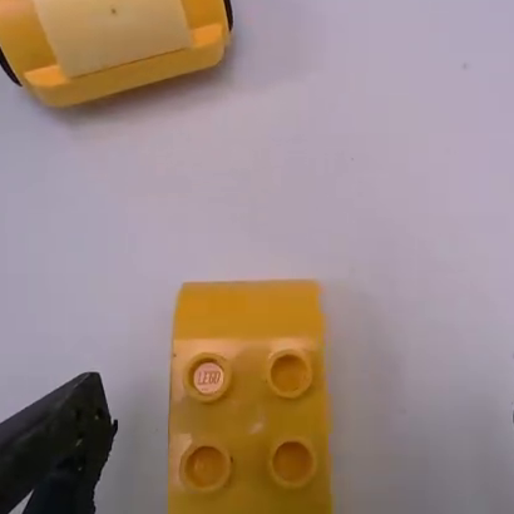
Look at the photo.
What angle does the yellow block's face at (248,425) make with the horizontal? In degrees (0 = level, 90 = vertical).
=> 5 degrees
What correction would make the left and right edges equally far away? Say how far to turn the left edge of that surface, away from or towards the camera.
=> turn it towards the camera by 1 degree
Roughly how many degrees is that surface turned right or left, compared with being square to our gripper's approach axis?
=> right by 8 degrees
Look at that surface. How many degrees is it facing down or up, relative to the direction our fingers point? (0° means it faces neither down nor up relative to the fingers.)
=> up by 41 degrees
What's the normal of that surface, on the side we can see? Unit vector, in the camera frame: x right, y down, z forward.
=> (-0.01, -0.19, -0.98)
